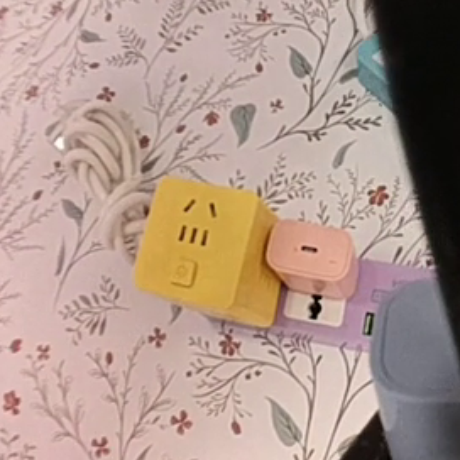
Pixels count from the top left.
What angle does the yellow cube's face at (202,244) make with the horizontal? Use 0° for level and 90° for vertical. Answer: 5 deg
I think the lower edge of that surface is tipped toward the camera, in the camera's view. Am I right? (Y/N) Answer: Y
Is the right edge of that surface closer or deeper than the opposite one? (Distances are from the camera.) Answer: closer
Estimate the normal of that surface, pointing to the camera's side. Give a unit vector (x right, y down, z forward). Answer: x=-0.38, y=-0.29, z=-0.88
